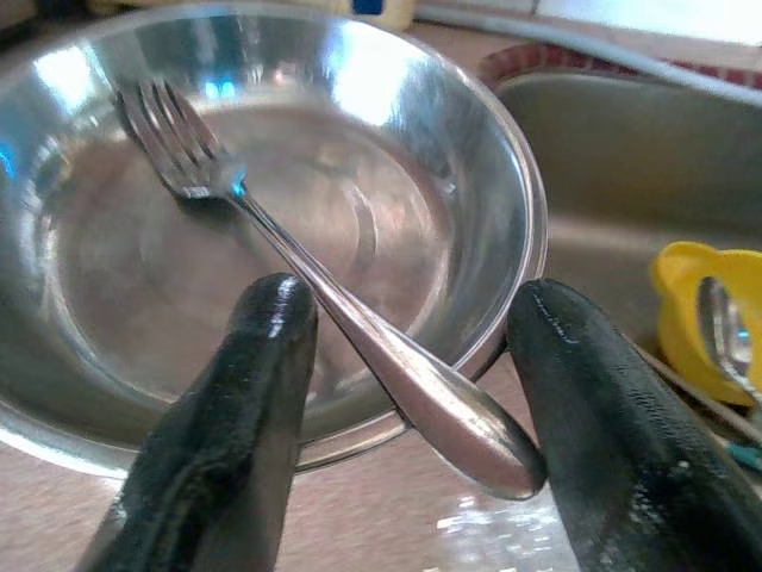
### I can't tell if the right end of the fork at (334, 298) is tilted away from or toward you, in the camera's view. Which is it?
Toward

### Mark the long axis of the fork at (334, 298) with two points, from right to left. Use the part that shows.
(533, 495) and (124, 87)

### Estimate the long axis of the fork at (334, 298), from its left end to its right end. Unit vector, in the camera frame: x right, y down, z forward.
(0.59, 0.51, -0.63)

